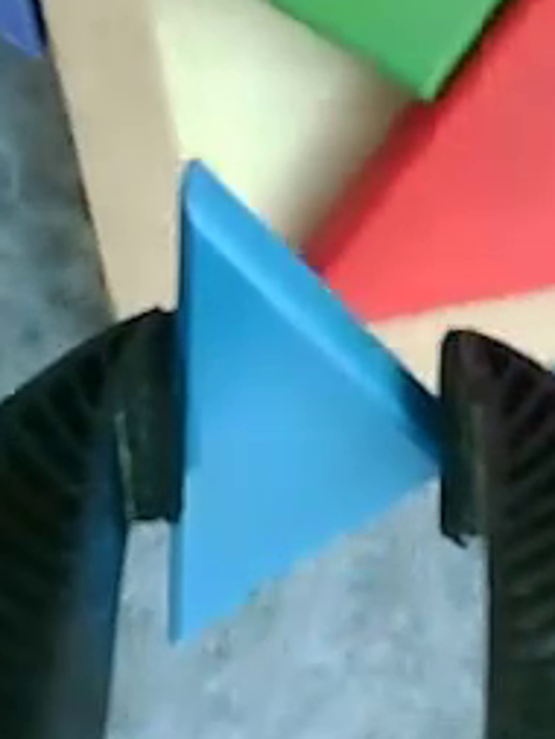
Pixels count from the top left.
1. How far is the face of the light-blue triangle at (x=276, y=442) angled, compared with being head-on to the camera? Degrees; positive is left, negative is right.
9
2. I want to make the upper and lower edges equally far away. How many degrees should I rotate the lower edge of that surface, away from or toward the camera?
Turn it 37 deg toward the camera.
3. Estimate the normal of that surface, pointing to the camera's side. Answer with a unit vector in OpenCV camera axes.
(-0.13, 0.56, -0.82)
